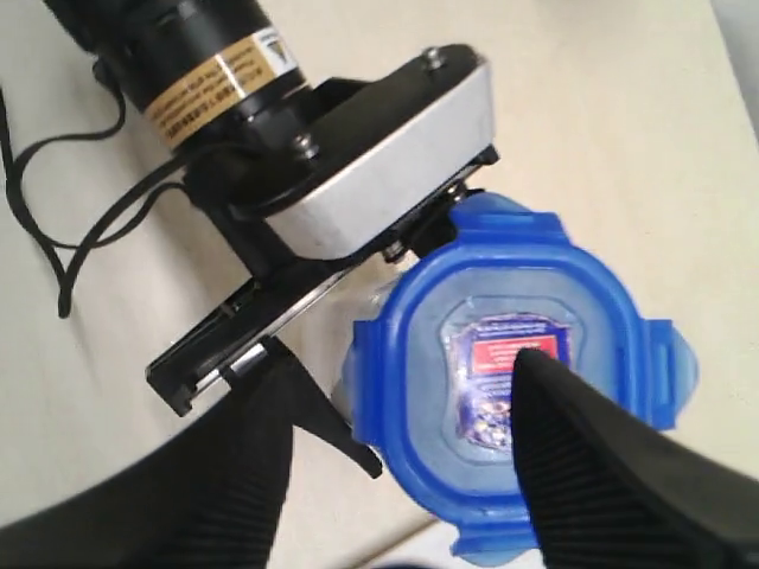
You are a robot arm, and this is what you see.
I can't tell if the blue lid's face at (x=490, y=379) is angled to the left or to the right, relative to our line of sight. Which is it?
Right.
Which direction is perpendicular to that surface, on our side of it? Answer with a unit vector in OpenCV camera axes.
x=0.29, y=-0.09, z=-0.95
